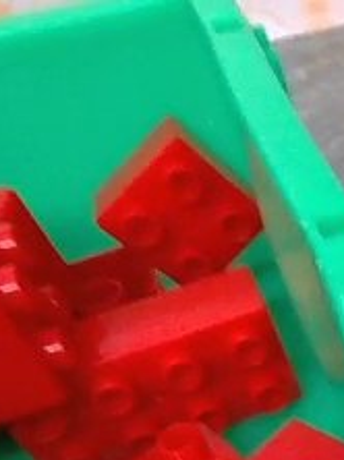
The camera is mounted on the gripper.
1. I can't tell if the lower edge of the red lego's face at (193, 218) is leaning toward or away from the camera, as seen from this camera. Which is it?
away from the camera
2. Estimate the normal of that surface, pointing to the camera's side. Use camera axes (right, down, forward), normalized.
x=0.05, y=0.31, z=-0.95
